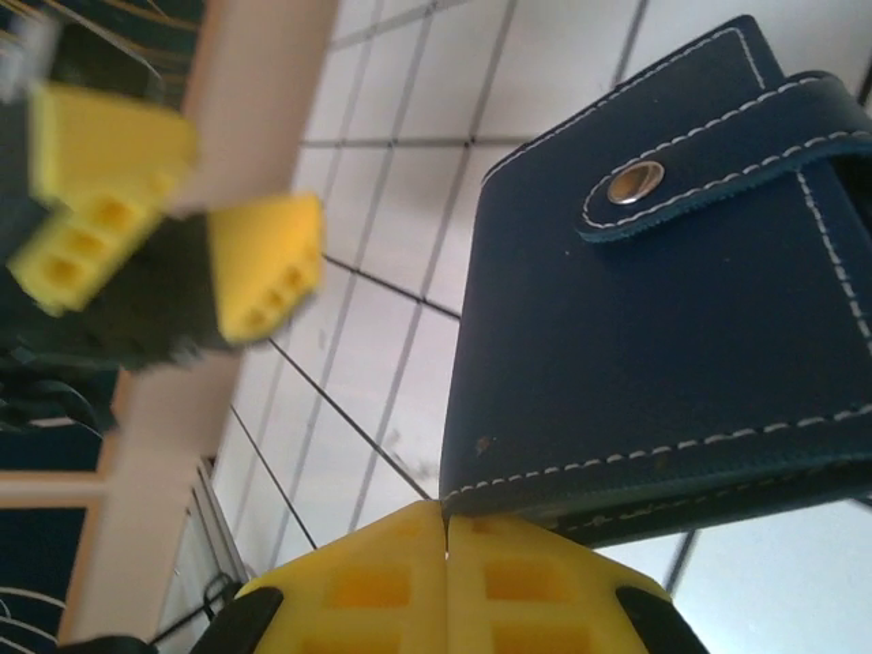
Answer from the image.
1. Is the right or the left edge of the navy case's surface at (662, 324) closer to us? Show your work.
Normal (right, down, forward): (-0.64, -0.51, -0.57)
Result: The right edge.
